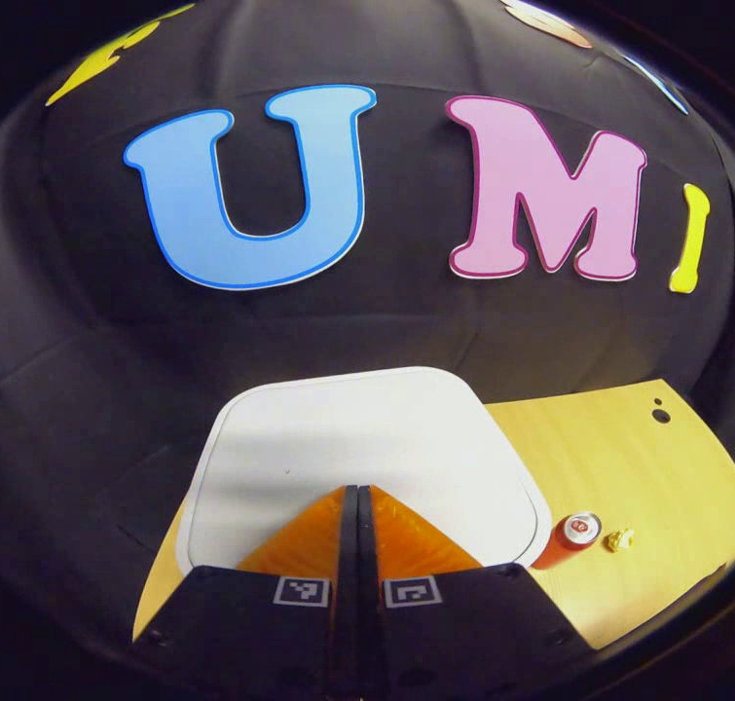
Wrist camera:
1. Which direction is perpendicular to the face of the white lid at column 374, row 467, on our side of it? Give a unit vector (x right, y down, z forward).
x=-0.08, y=-0.88, z=-0.46
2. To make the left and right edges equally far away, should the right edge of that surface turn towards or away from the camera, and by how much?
Turn it away from the camera by 5°.
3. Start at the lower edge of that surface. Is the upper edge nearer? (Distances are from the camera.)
No.
